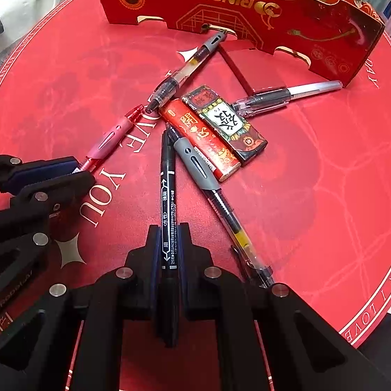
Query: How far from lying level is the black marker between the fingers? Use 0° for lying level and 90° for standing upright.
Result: 5 degrees.
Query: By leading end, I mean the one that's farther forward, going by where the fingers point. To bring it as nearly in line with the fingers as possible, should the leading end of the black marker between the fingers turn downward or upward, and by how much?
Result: Turn it 50 degrees down.
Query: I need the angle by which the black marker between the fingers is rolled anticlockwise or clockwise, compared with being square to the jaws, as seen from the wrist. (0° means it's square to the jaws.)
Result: 1 degree anticlockwise.
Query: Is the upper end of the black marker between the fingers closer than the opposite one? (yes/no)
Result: No.
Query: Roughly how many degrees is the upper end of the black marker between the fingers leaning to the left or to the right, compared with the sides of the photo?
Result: 1 degree left.
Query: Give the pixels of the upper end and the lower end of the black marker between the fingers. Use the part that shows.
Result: (167, 130) and (170, 346)
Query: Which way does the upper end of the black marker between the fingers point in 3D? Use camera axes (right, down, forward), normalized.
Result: [-0.06, -0.94, 0.34]
